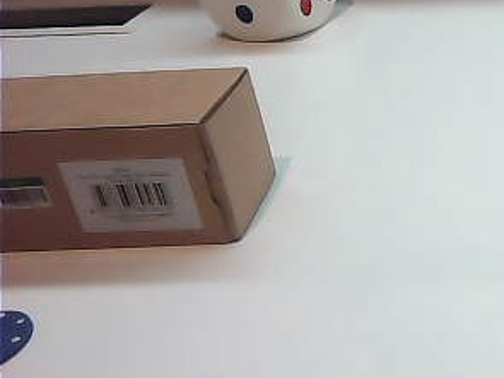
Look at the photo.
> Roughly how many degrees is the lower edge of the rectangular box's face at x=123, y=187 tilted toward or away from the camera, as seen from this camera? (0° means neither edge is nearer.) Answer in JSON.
{"direction": "away", "degrees": 34}
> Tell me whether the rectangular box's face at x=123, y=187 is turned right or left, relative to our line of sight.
Left.
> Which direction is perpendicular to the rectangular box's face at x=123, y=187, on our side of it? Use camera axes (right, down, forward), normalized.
(-0.32, 0.51, -0.80)
